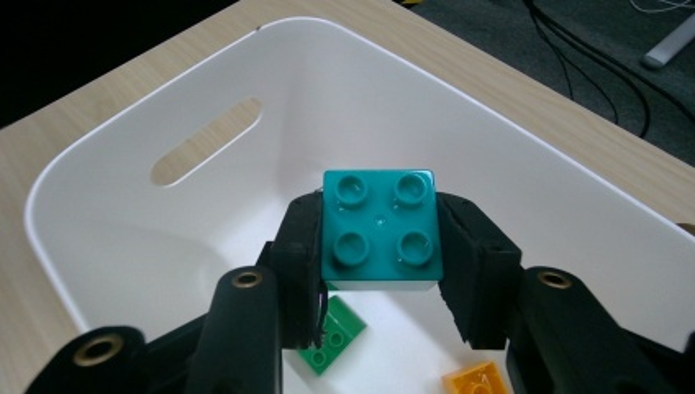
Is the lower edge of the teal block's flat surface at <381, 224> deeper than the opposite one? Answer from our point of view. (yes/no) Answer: No
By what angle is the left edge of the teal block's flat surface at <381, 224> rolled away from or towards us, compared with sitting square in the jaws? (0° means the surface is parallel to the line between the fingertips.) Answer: 0 degrees
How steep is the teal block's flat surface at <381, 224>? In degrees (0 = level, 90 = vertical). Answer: 6 degrees
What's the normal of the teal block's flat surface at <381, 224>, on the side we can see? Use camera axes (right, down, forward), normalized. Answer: (0.00, -0.39, -0.92)
